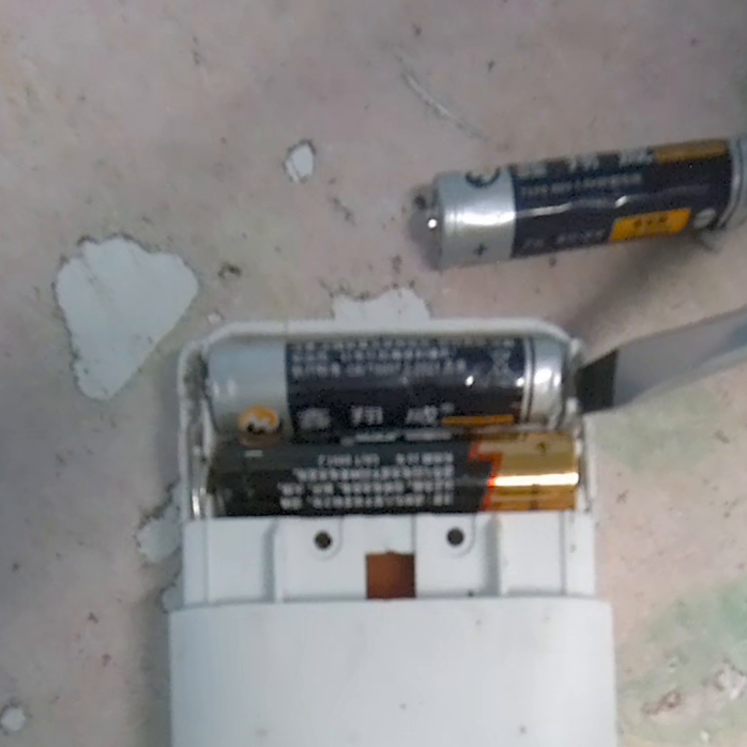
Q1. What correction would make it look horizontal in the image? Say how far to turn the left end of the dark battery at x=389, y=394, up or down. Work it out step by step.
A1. Ends: left x=208, y=410; right x=569, y=379
Result: turn it 5° up

